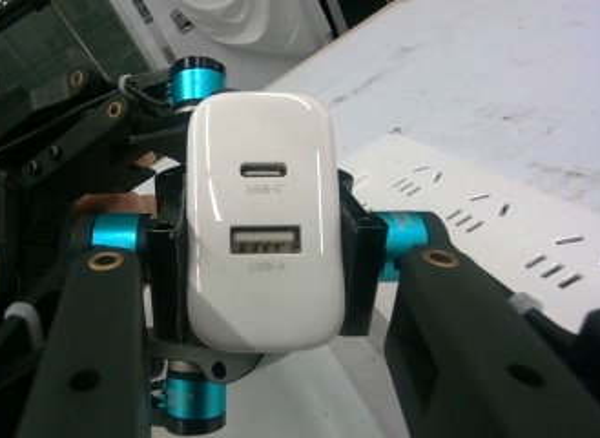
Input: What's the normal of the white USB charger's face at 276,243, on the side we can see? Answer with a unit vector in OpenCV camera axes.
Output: (0.28, -0.13, -0.95)
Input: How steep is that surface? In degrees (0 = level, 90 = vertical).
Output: 60°
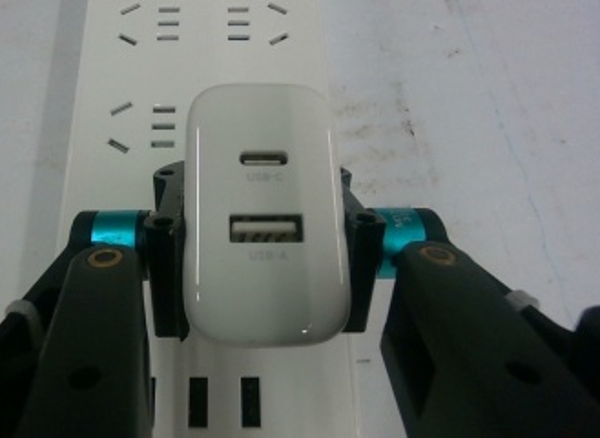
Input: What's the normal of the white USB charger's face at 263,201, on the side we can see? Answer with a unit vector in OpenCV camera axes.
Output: (0.18, -0.25, -0.95)
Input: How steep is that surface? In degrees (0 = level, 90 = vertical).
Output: 3°
